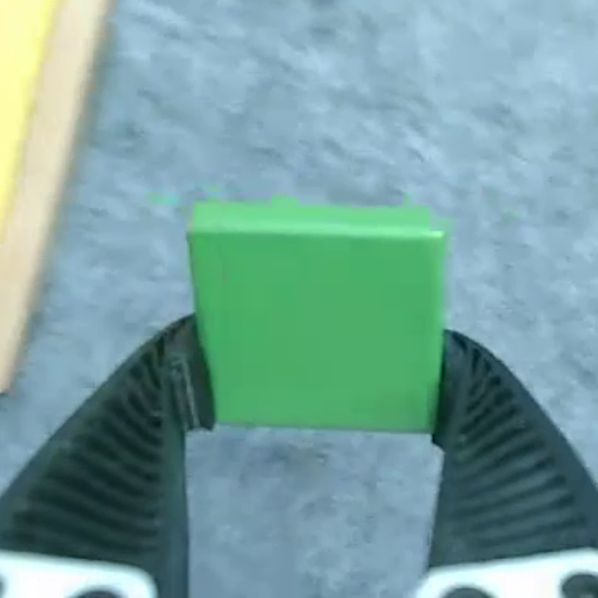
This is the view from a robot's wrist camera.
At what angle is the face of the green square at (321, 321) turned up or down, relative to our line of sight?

33° down

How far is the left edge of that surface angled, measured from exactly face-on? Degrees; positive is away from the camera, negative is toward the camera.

7

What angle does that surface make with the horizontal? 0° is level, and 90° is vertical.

20°

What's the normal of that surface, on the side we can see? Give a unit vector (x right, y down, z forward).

x=-0.13, y=0.51, z=-0.85

